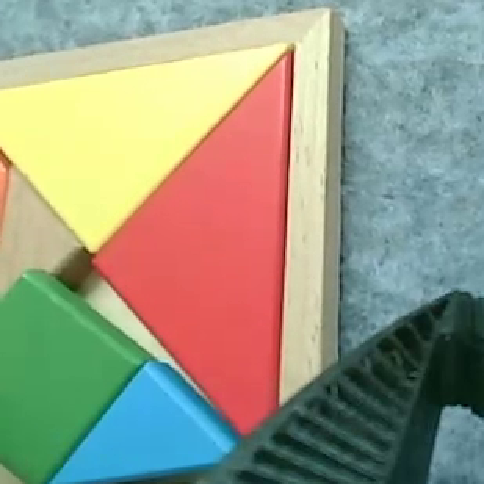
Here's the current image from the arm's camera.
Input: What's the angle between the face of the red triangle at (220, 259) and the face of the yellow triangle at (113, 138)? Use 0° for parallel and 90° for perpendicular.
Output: 1°
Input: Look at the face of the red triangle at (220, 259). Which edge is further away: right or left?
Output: Left
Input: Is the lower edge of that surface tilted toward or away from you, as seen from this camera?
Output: Toward
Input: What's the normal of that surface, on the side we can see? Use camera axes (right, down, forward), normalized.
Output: [-0.51, -0.23, -0.83]
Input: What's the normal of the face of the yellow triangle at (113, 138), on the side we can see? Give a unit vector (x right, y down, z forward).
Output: [-0.51, -0.23, -0.83]
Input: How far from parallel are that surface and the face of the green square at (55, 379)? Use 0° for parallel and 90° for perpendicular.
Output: 3°
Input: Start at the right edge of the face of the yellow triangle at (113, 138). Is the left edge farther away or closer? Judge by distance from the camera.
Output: Farther away
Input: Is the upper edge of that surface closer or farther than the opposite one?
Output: Farther
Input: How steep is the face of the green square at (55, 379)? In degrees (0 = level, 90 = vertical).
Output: 3°
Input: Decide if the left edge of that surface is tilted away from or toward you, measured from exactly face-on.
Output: Away
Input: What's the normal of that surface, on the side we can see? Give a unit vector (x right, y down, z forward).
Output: [-0.49, -0.19, -0.85]
